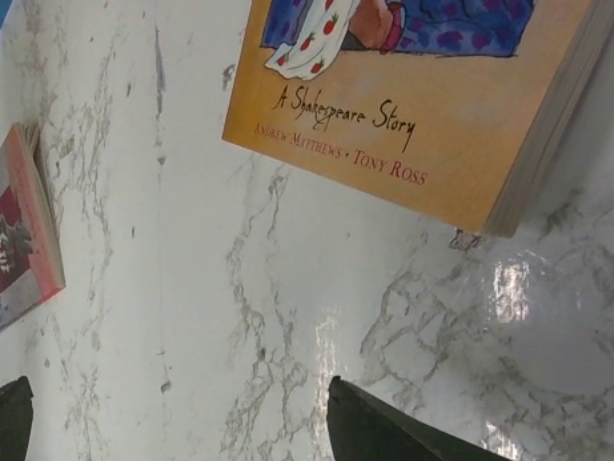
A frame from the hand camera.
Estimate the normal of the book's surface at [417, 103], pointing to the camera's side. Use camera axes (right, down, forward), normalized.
x=-0.75, y=-0.13, z=-0.64
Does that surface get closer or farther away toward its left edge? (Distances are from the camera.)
farther away
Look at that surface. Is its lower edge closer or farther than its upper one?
closer
